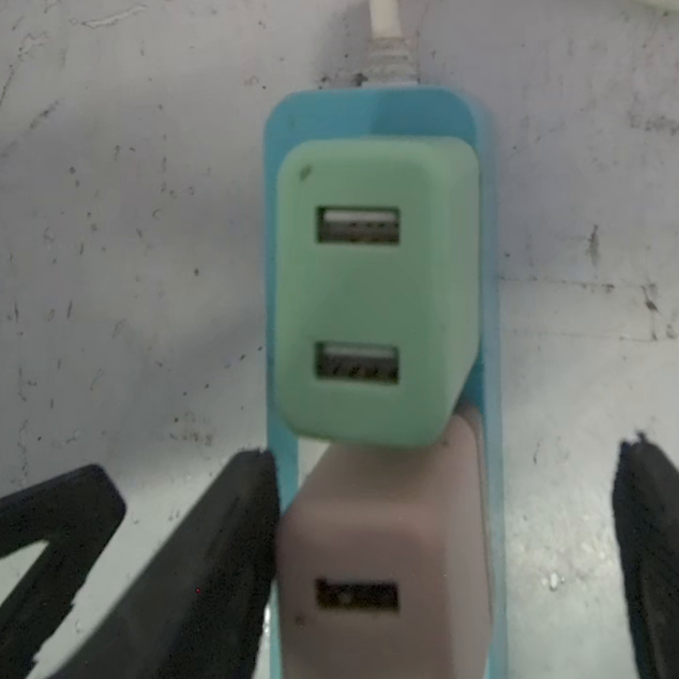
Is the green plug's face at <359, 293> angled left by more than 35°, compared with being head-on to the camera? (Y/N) N
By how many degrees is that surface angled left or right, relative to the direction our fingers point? Left by 10°.
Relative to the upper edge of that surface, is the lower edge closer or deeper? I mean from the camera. Deeper.
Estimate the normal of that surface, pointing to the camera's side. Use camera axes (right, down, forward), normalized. x=-0.29, y=0.27, z=-0.92
